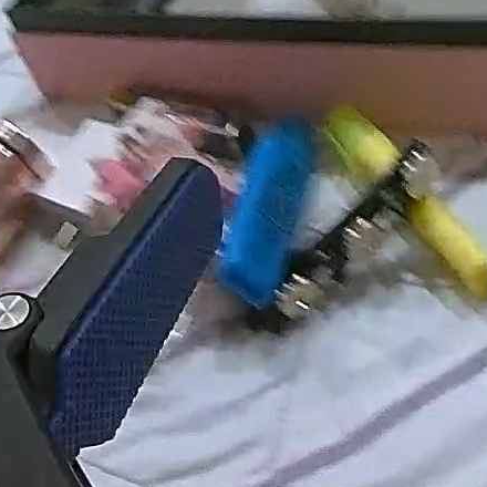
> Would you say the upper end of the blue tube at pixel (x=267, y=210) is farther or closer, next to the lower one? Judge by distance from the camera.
Farther
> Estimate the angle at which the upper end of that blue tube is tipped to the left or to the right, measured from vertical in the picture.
16° to the right
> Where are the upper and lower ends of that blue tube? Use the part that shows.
(x=295, y=117) and (x=241, y=303)
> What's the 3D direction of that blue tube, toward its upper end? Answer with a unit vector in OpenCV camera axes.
[0.23, -0.67, 0.71]
